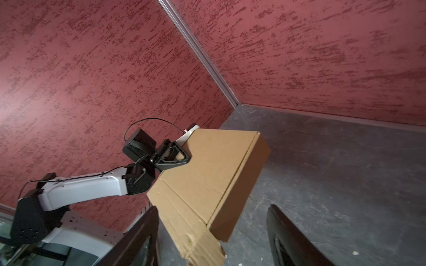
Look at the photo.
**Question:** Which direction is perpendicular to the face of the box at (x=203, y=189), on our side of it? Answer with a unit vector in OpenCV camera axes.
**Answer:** (-0.59, -0.66, -0.47)

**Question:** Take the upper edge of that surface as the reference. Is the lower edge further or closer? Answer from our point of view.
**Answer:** closer

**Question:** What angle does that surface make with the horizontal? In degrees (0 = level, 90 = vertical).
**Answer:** 2 degrees

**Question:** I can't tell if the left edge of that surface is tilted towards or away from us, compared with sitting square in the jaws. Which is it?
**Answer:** away

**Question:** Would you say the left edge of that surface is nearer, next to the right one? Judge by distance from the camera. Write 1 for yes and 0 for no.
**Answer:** 0

